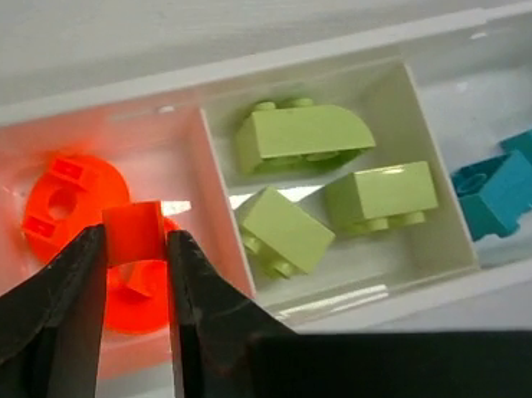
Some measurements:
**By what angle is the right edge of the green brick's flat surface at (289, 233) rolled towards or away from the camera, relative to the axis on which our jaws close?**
7° away

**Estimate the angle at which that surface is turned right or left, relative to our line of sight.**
19° right

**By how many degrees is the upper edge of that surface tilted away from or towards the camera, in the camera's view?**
7° away

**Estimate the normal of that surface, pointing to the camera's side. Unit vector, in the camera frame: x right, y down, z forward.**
(0.28, -0.18, -0.94)

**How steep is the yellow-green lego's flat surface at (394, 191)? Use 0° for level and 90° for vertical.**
1°

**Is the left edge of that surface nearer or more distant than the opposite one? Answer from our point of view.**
Nearer

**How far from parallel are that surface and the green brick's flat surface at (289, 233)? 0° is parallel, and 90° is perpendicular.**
2°

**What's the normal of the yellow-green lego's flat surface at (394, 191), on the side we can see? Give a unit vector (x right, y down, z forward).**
(0.27, -0.15, -0.95)

